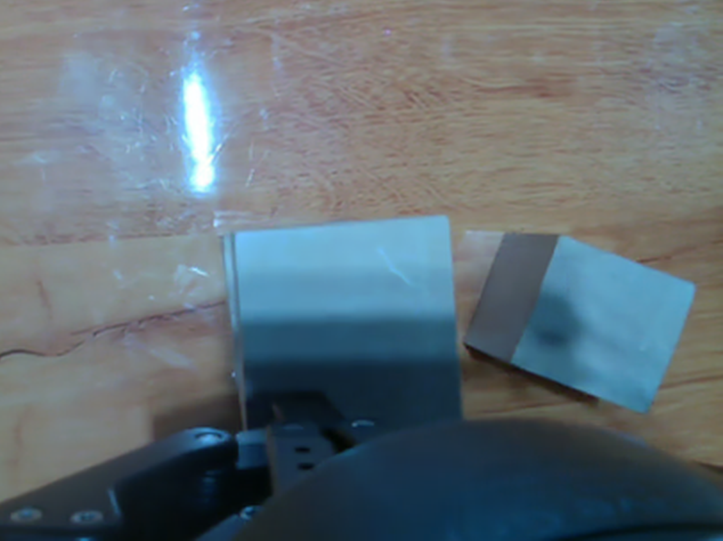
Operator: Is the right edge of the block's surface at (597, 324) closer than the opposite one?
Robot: No.
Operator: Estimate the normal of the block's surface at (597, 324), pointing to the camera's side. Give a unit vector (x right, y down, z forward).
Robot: (0.20, 0.07, -0.98)
